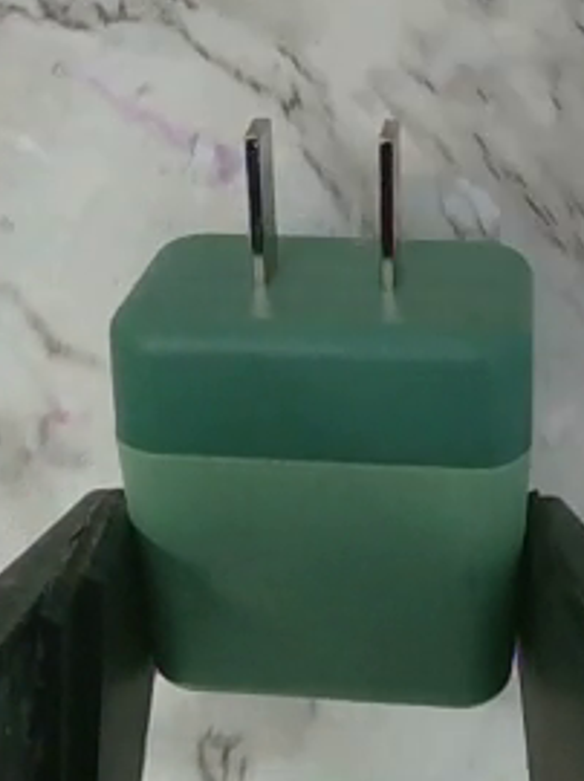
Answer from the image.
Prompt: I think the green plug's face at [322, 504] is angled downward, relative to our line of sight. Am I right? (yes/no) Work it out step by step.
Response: Normal (right, down, forward): (-0.16, 0.44, -0.88)
Result: Yes.

